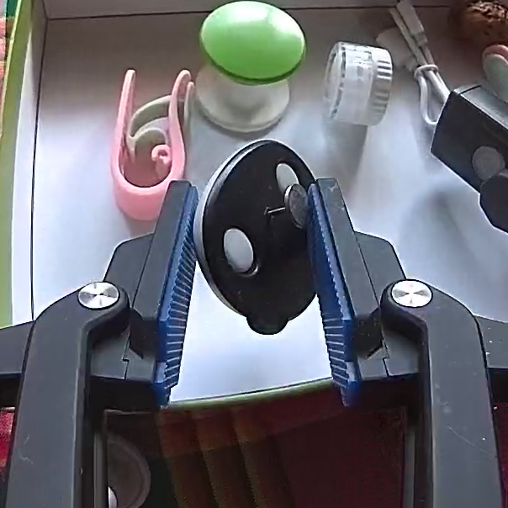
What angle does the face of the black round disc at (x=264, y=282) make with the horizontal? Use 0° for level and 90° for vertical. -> 29 degrees
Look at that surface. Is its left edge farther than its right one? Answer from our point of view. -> nope
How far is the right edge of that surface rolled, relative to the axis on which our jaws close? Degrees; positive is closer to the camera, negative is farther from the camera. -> -31
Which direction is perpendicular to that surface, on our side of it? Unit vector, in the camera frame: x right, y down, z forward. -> x=0.53, y=-0.01, z=-0.85
